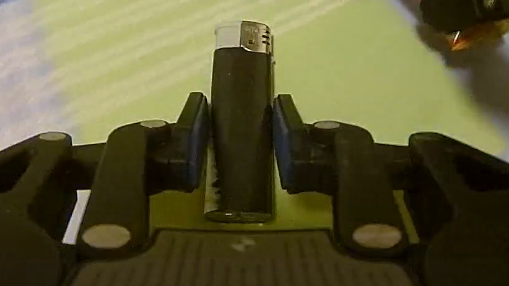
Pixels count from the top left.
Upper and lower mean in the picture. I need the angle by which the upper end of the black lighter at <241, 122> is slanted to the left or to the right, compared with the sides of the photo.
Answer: 1 deg left.
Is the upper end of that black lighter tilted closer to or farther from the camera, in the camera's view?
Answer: Farther.
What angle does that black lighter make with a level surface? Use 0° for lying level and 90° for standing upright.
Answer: 7 deg.
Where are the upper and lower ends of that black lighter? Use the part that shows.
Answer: <239, 21> and <242, 222>
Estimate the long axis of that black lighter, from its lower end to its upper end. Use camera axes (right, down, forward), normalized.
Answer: x=-0.03, y=-0.90, z=0.44
